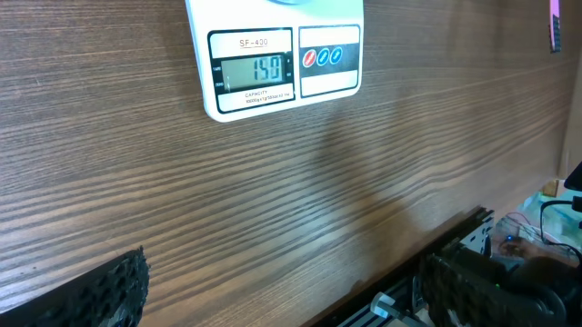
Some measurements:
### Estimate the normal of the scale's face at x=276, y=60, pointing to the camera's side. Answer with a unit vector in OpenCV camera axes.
[0.57, 0.30, -0.76]

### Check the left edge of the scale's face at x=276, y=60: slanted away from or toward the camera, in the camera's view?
toward

